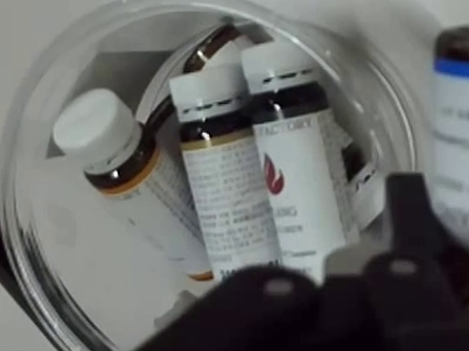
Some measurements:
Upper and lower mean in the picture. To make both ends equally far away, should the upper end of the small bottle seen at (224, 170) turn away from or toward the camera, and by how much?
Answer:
Turn it away from the camera by 4°
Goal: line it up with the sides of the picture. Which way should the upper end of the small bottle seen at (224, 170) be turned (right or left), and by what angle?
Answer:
Turn it right by 12°
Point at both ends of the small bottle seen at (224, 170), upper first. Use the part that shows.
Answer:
(202, 69) and (246, 271)
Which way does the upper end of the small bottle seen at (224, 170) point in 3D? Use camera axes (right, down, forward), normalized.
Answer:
(-0.21, -0.97, -0.08)
